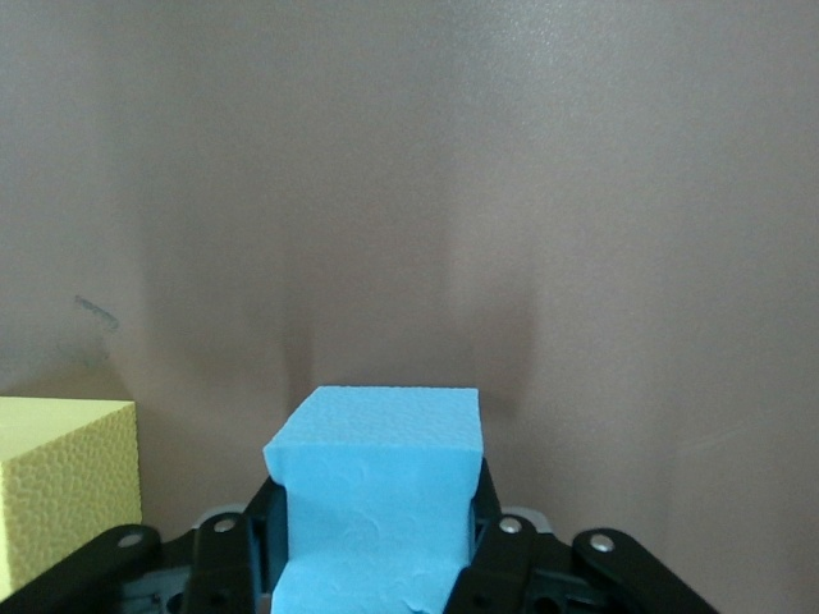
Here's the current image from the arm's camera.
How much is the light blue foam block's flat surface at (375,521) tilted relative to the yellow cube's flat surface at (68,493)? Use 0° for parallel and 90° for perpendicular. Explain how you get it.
Normal (right, down, forward): [-0.11, 0.07, -0.99]
Other normal: [1.00, 0.03, -0.09]
Result: 89 deg.
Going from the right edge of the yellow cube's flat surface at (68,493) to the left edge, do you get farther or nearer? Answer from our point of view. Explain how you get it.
Normal (right, down, forward): [1.00, 0.03, -0.09]
Result: Nearer.
